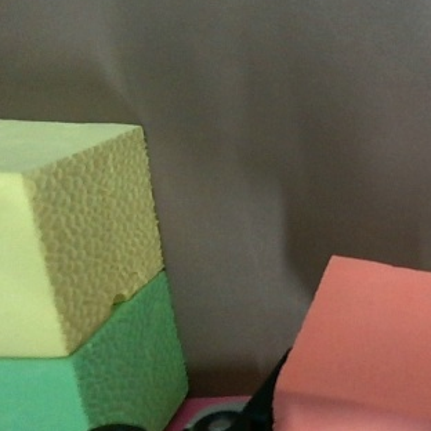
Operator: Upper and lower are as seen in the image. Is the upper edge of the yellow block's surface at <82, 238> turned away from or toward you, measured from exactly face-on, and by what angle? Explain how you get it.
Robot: Normal (right, down, forward): (0.92, 0.04, -0.40)
Result: 6° toward.
